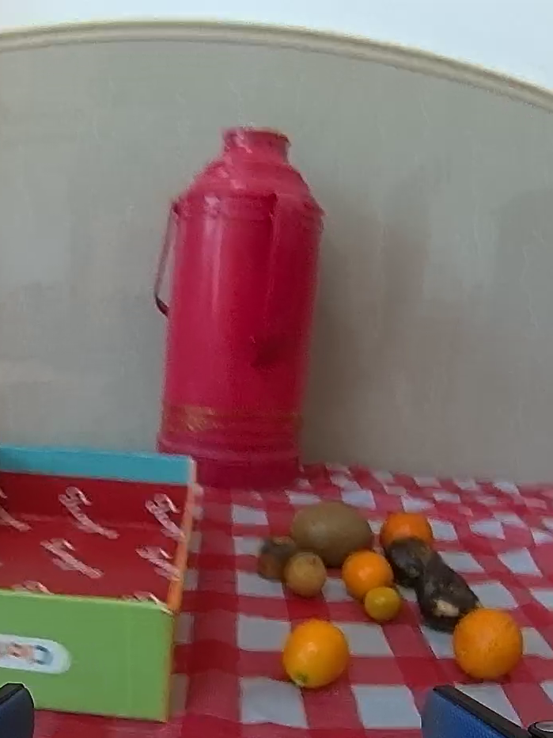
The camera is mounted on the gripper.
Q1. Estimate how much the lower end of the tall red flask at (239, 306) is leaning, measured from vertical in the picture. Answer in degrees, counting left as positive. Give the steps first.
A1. Ends: lower (229, 487); upper (249, 128)
Result: 3

